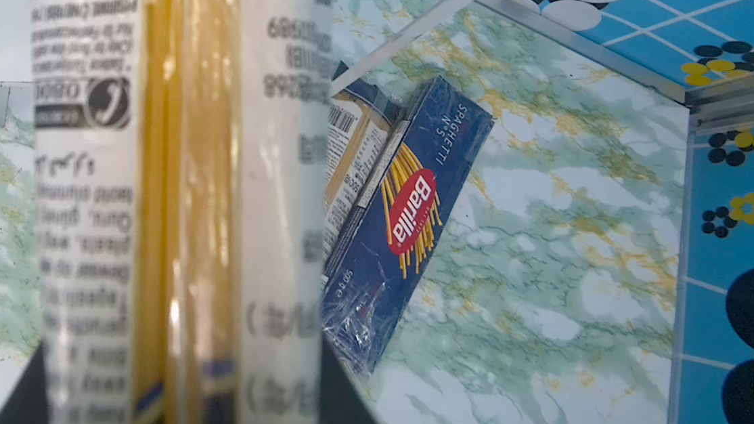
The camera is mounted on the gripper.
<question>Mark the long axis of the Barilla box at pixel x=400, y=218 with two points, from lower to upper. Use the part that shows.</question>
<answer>x=333, y=356 and x=463, y=88</answer>
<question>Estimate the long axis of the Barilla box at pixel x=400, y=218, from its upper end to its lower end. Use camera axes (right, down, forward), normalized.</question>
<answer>(-0.48, 0.82, -0.31)</answer>
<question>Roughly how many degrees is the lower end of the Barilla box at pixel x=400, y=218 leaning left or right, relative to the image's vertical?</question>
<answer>26° left</answer>
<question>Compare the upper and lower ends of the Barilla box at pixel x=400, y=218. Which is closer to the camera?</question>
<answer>Lower</answer>
